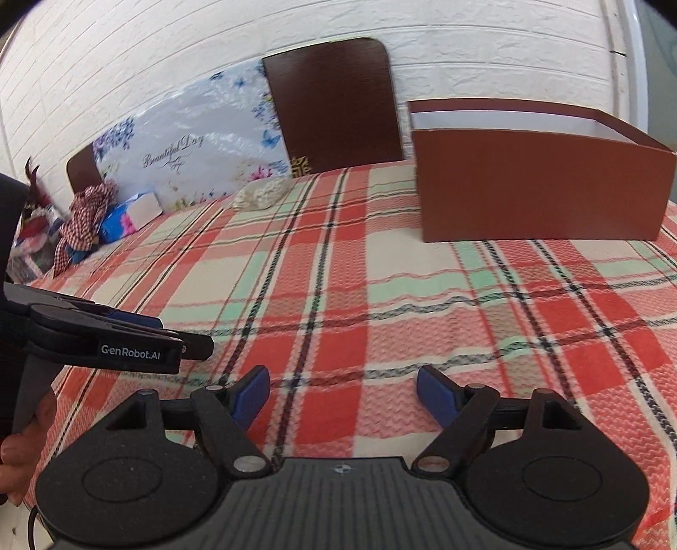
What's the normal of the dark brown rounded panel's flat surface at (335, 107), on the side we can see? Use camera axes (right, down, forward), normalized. [-0.12, 0.52, -0.85]
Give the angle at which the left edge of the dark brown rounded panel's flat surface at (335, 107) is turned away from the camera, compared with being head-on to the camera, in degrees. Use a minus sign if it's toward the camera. 7
